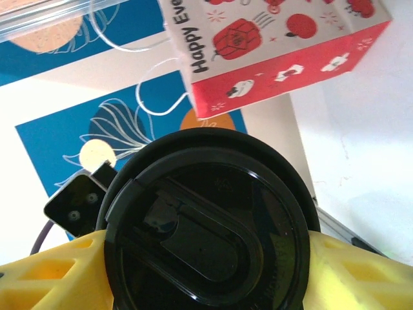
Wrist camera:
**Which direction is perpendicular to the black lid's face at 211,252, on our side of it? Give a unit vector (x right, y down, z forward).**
[-0.03, -0.15, -0.99]

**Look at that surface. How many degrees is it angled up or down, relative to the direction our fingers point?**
35 degrees up

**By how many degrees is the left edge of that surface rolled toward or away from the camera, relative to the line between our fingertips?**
1 degree away

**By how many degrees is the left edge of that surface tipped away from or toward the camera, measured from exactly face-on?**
1 degree away

